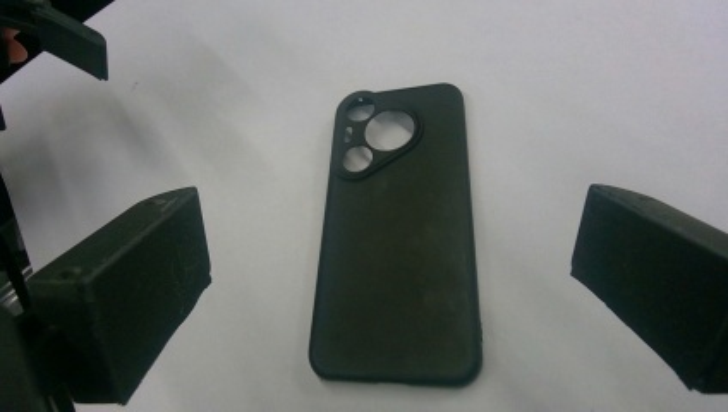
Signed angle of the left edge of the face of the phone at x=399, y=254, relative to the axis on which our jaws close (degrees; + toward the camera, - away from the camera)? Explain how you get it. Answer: Normal (right, down, forward): (-0.25, -0.43, -0.87)
Line between the fingertips: (1.00, 0.01, 0.01)
Result: -15
